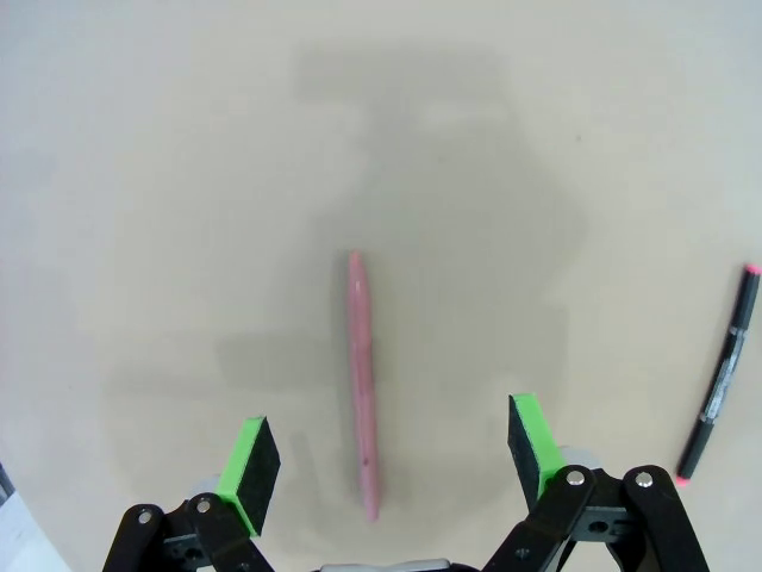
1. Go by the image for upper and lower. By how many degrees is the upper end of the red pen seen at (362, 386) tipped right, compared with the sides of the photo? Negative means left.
-3
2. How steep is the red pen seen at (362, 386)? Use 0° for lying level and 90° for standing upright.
1°.
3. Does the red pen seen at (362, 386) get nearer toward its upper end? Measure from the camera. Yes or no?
Yes.
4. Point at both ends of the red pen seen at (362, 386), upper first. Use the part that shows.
(356, 251) and (371, 520)
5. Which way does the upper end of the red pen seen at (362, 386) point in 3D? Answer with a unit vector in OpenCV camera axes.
[-0.03, -0.96, -0.27]
